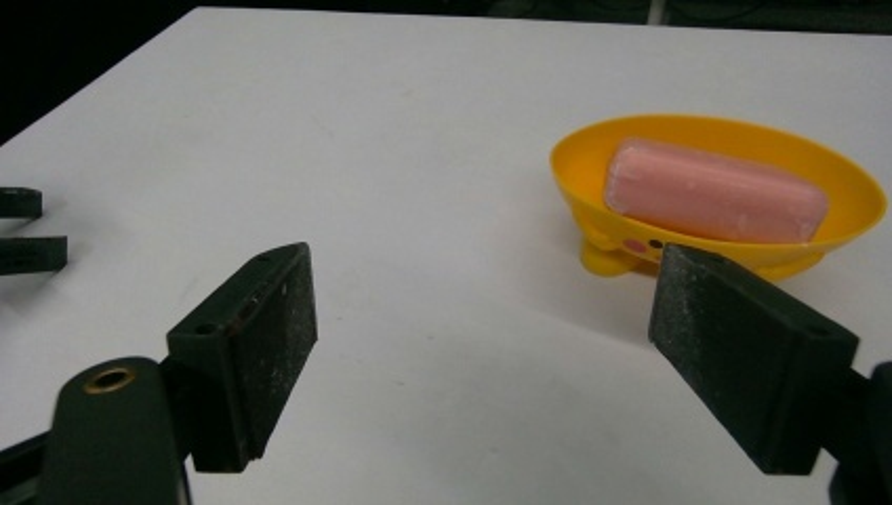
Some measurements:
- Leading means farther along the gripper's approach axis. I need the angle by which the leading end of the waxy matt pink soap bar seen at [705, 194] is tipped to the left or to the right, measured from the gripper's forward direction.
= 71 degrees left
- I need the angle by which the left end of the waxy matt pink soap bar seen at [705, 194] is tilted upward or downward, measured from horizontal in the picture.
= 13 degrees up
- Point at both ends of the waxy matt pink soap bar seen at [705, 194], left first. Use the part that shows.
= [607, 172] and [823, 220]
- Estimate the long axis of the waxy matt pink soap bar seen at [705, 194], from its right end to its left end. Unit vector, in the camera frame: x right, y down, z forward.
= [-0.93, -0.27, 0.24]
